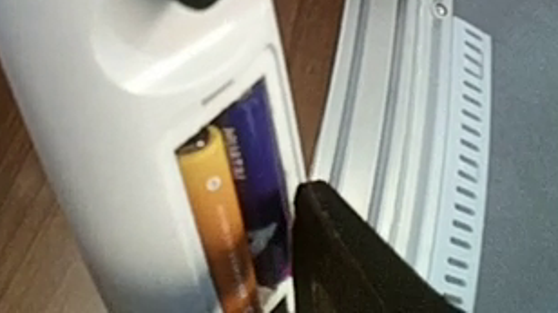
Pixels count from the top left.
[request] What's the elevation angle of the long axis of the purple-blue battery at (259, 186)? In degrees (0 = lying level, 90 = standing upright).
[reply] 40°
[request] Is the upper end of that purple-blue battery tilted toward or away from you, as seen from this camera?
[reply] toward me
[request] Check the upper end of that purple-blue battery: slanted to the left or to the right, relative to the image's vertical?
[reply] to the left
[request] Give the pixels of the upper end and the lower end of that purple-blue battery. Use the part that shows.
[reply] (241, 86) and (276, 286)
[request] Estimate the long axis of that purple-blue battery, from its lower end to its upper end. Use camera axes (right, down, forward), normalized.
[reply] (-0.13, -0.80, -0.59)
